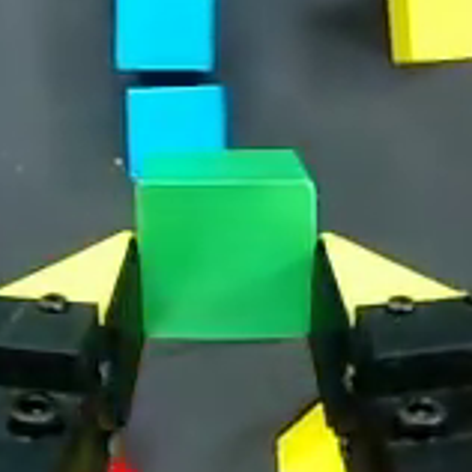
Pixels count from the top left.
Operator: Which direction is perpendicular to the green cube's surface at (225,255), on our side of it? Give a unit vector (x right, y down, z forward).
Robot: [0.00, 0.31, -0.95]
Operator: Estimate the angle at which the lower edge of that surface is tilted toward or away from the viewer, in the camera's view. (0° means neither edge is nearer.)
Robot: Away from the viewer by 20 degrees.
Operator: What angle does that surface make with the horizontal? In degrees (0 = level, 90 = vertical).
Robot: 5 degrees.
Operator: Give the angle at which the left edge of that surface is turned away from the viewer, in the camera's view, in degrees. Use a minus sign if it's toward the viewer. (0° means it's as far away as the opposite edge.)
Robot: 1
